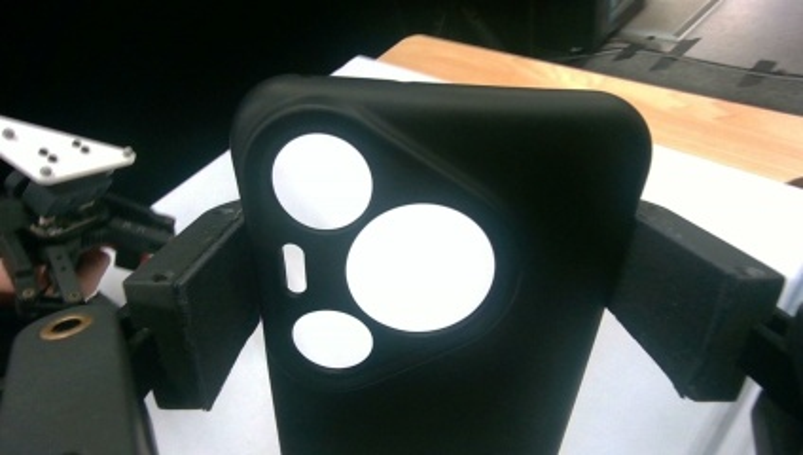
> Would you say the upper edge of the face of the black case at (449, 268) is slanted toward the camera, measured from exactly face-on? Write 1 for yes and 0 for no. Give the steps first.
Normal (right, down, forward): (-0.01, 0.33, -0.94)
Result: 1
